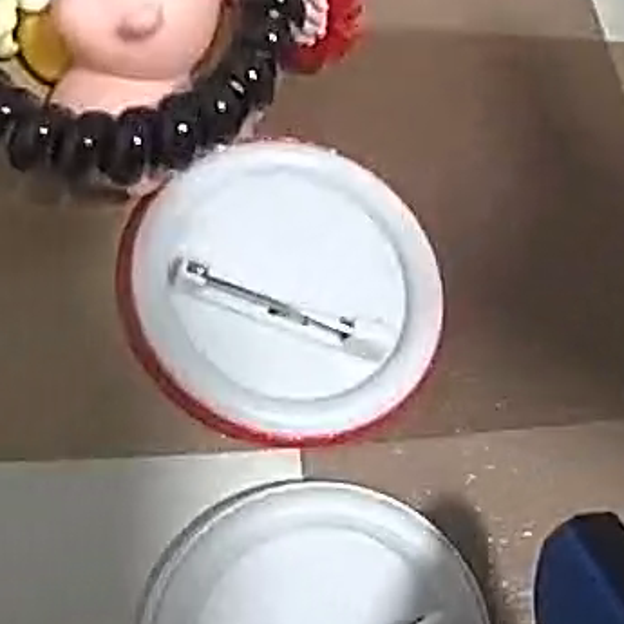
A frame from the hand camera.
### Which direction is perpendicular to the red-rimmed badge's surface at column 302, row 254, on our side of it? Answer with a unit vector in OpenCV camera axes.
(0.29, -0.36, -0.88)

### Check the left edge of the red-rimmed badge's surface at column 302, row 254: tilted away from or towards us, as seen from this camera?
Towards.

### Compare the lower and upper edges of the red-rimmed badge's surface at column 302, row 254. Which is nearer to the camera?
Lower.

